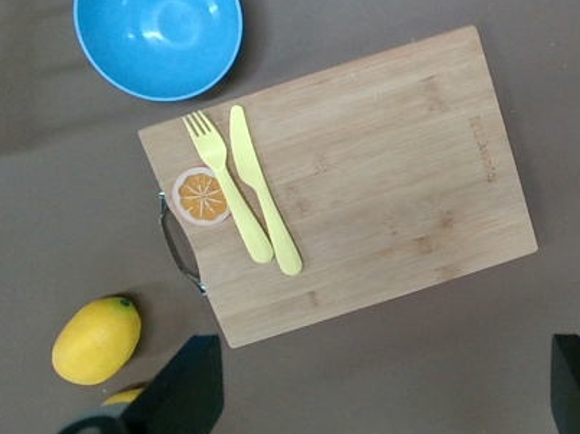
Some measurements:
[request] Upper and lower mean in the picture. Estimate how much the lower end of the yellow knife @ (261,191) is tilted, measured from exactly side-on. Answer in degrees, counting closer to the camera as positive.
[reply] -11
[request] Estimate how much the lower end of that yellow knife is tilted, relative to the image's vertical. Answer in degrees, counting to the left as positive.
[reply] -23
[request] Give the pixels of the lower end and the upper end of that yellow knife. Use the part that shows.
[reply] (296,274) and (226,108)
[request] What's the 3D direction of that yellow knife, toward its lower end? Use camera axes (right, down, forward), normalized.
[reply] x=0.38, y=0.89, z=0.24
